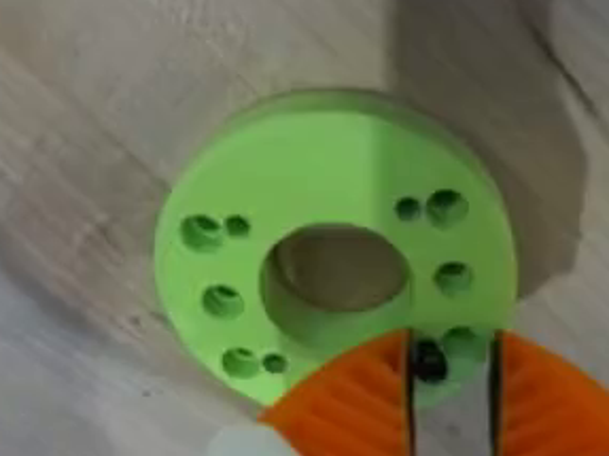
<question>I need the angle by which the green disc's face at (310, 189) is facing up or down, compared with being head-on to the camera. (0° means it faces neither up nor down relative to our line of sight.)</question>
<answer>24 degrees down</answer>
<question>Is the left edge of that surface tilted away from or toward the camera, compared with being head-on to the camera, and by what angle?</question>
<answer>6 degrees away</answer>
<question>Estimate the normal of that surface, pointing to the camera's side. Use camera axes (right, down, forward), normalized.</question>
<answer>(-0.11, 0.44, -0.89)</answer>
